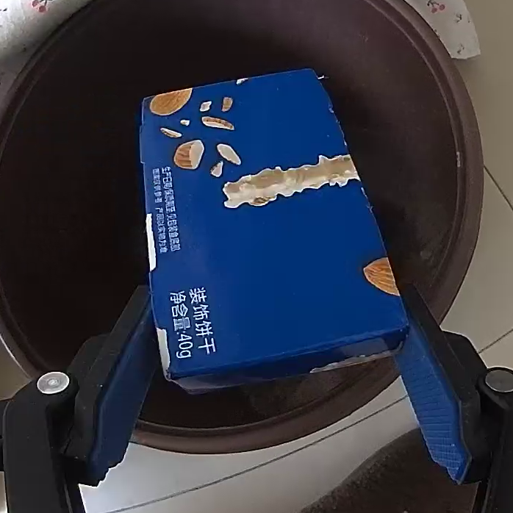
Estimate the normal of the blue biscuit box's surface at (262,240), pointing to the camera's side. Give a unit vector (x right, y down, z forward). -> (-0.06, -0.43, -0.90)
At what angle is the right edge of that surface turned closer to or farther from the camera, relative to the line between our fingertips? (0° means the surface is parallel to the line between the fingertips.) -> 1° closer to the camera
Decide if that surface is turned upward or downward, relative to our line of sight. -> upward
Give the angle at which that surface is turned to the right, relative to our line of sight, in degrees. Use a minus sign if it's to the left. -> -3
